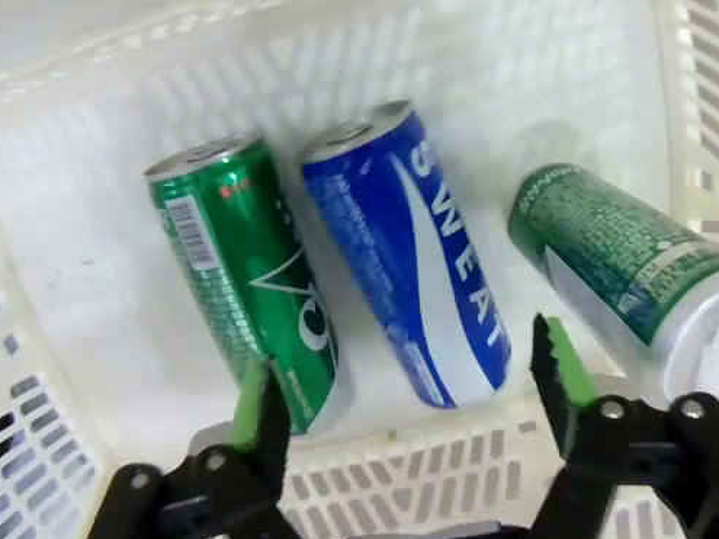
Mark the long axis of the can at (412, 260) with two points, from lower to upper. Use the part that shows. (479, 400) and (344, 120)
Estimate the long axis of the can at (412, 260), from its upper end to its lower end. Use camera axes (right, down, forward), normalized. x=0.43, y=0.81, z=0.41
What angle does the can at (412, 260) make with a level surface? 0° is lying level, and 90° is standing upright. 0°
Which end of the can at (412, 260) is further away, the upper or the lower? lower
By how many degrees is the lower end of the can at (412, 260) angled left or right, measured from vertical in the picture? right by 26°
